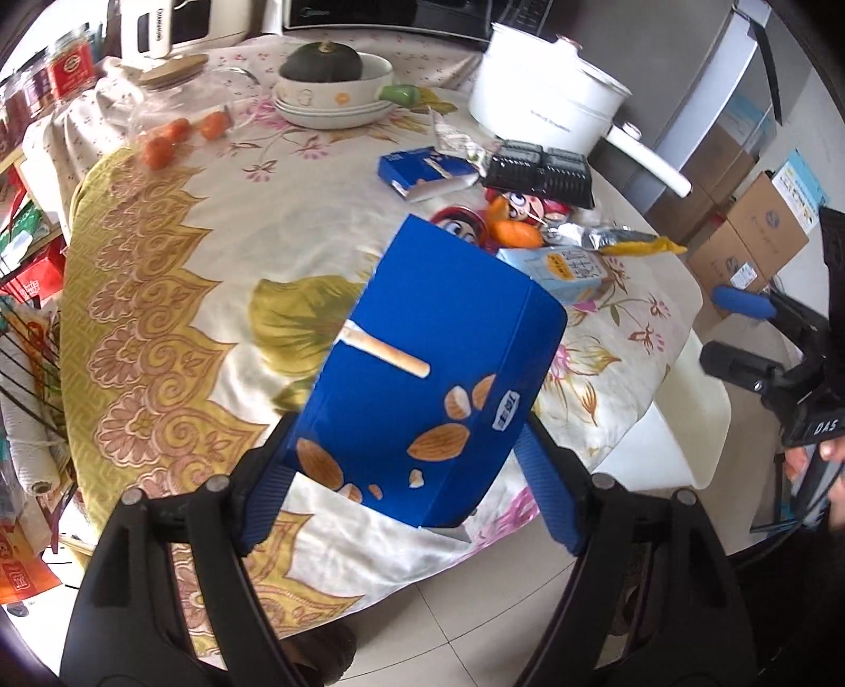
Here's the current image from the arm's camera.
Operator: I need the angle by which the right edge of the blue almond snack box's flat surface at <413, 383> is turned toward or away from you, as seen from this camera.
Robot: away by 5 deg
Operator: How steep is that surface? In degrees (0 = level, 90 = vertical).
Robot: 21 deg
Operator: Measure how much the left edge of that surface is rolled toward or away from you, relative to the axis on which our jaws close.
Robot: toward by 3 deg
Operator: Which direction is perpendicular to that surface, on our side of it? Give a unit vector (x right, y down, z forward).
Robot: (0.10, -0.12, -0.99)
